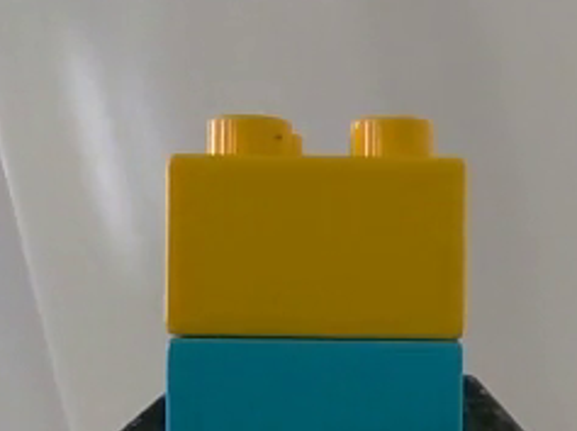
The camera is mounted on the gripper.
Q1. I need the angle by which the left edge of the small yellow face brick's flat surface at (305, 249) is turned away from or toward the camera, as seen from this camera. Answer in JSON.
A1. {"direction": "away", "degrees": 1}

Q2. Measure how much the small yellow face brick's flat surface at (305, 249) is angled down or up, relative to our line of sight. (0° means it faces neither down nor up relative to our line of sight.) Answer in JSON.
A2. {"direction": "up", "degrees": 6}

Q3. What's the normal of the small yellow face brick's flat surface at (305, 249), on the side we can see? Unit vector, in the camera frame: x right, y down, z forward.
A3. (-0.04, -0.14, -0.99)

